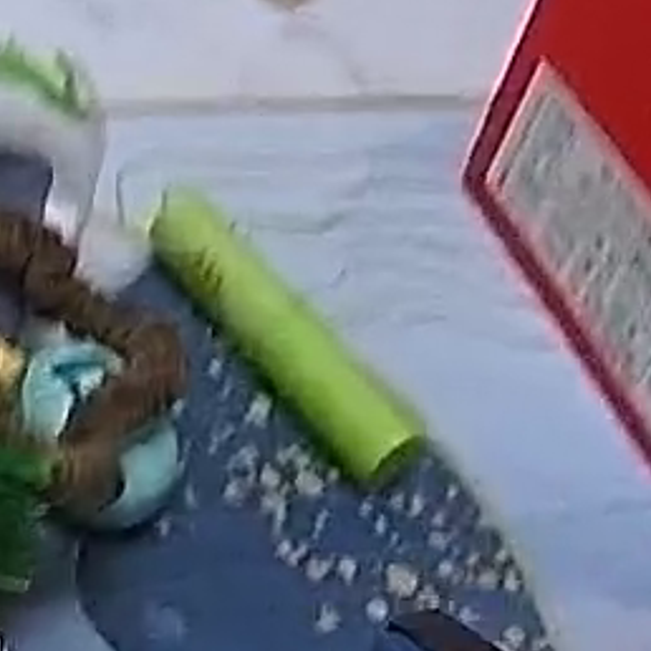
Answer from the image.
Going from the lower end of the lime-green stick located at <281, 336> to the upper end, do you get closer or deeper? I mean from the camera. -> Deeper.
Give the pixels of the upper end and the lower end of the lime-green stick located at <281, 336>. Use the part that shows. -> <158, 201> and <401, 471>
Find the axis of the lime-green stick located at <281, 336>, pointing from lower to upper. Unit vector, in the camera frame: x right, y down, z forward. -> x=-0.63, y=-0.67, z=0.40
